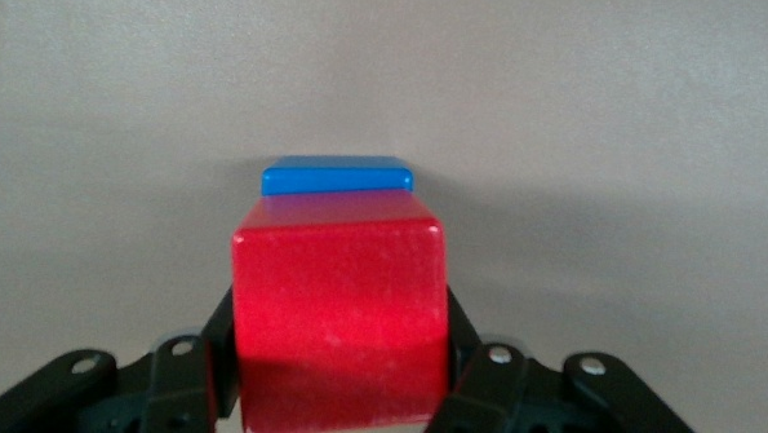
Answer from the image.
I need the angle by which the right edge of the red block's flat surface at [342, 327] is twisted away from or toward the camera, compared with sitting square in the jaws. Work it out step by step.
Normal (right, down, forward): x=0.07, y=0.19, z=-0.98
Line between the fingertips: x=1.00, y=-0.02, z=0.01
Result: 3 degrees away from the camera
